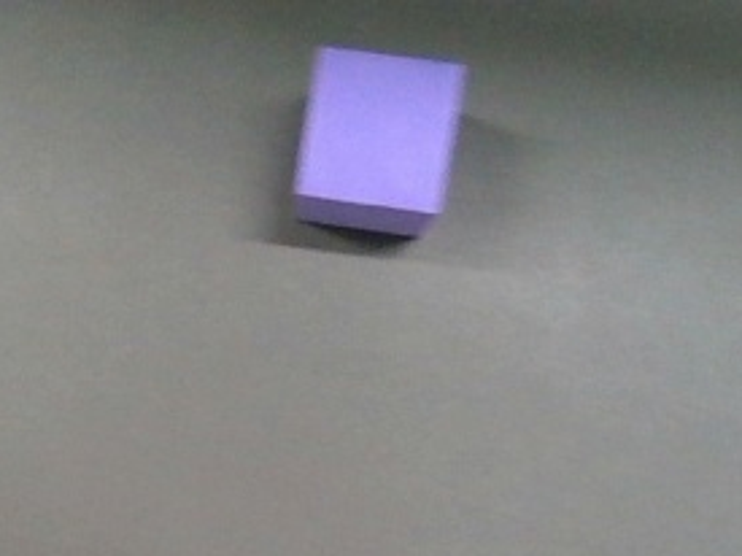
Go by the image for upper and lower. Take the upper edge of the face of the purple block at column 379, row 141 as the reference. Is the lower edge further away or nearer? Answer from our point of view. nearer
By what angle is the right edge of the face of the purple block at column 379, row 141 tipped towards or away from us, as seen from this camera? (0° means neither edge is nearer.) away by 2°
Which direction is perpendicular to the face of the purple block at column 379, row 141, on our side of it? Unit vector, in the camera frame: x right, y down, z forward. x=0.03, y=-0.09, z=-1.00
